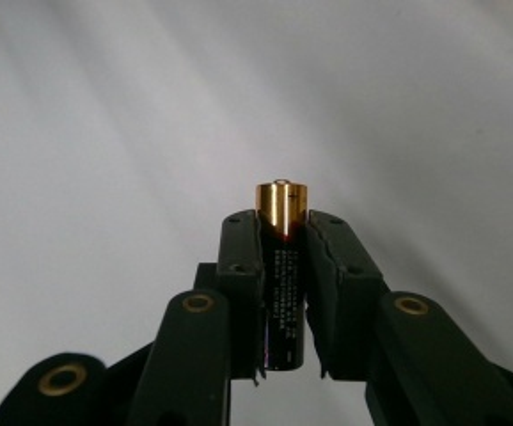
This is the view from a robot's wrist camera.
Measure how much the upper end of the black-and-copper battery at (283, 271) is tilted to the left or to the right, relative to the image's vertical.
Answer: 2 deg to the left
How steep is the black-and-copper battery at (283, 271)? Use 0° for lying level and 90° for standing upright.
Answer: 5 deg
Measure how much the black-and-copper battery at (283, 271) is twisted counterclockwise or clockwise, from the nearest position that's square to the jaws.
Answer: 1 deg counterclockwise
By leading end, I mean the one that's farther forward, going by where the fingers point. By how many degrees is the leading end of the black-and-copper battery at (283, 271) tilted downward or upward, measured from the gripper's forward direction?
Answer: 63 deg upward
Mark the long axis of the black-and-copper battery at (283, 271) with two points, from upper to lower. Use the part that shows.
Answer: (280, 180) and (287, 370)
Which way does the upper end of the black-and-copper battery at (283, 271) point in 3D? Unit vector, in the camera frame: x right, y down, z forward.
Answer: x=-0.02, y=-0.99, z=0.16
